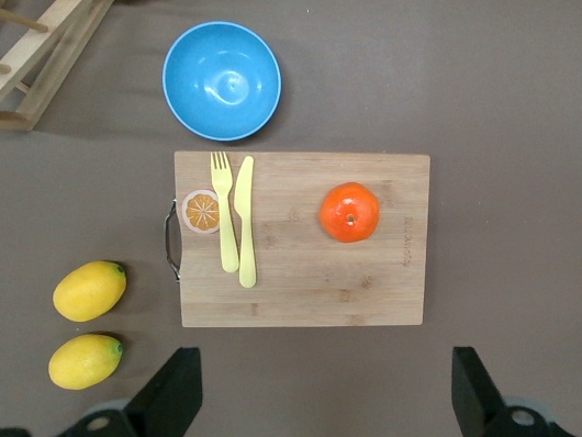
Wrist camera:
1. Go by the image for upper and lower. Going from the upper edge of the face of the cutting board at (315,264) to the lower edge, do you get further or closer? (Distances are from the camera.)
further
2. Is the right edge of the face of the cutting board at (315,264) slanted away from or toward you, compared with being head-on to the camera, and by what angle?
toward by 1 degree
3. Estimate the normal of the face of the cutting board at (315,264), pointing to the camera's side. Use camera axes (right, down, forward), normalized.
x=-0.07, y=0.20, z=-0.98
